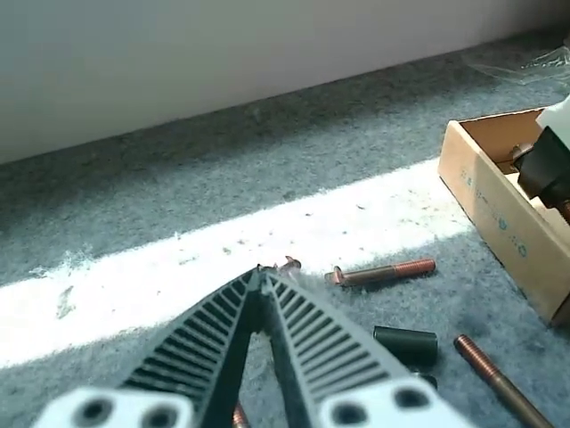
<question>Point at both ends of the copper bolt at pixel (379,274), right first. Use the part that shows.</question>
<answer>(436,265) and (326,281)</answer>
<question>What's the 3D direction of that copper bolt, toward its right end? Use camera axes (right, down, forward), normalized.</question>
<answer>(0.98, -0.12, 0.17)</answer>
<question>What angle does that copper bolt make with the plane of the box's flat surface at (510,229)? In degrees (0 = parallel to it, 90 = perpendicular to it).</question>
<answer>82°</answer>
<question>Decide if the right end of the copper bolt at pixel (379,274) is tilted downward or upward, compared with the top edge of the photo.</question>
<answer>up</answer>
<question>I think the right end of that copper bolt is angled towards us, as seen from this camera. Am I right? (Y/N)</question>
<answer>N</answer>
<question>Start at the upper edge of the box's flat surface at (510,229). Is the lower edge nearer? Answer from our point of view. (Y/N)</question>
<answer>N</answer>
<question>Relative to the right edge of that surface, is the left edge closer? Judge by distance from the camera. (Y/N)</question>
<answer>N</answer>
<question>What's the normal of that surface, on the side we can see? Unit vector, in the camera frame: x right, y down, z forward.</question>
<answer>(-0.98, 0.17, -0.04)</answer>
